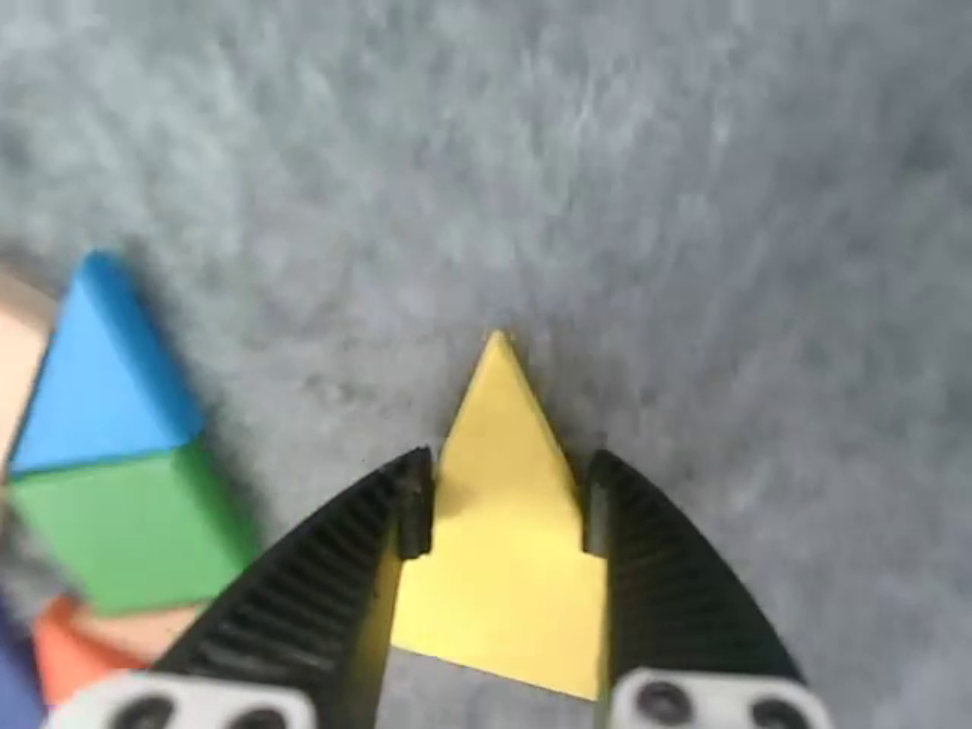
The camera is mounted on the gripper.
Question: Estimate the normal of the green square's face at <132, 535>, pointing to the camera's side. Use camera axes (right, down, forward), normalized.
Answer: (-0.05, 0.49, -0.87)

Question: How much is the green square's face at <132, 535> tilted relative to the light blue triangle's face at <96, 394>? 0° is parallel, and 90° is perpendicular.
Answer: 1 degree

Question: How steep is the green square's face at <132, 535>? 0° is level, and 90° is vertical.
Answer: 0 degrees

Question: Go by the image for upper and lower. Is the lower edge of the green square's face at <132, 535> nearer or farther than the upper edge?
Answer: Farther

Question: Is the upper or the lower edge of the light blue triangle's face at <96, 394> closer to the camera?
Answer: Upper

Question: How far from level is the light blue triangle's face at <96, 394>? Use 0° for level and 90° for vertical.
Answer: 1 degree

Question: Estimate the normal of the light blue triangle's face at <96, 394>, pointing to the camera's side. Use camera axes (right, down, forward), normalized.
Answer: (-0.06, 0.50, -0.87)

